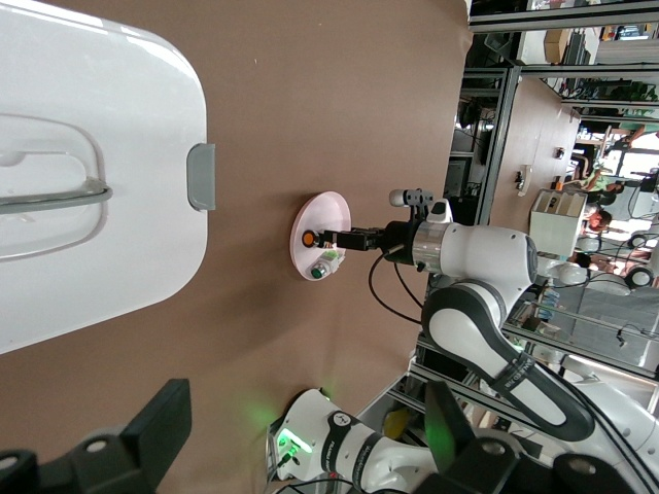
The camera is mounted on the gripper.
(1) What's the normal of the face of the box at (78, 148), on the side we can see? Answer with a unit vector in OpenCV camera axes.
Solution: x=0.78, y=0.22, z=-0.59
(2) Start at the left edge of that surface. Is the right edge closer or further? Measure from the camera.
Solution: Further.
